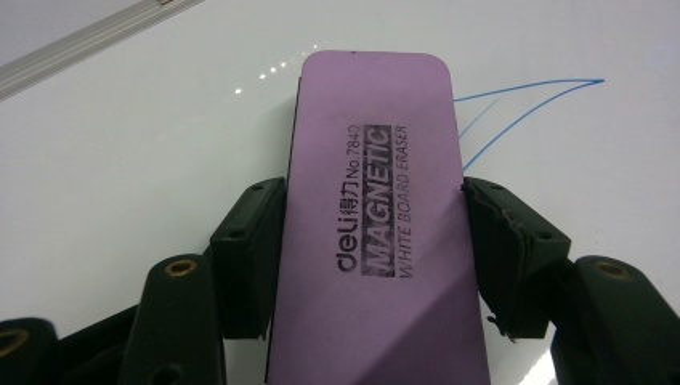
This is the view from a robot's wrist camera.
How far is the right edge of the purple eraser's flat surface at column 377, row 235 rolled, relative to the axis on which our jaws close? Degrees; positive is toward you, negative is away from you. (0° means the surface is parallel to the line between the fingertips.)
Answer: -1
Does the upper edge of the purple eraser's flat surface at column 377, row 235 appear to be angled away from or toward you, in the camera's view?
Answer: Away from me.
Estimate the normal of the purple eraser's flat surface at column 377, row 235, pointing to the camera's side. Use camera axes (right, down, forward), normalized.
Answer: [0.01, -0.41, -0.91]
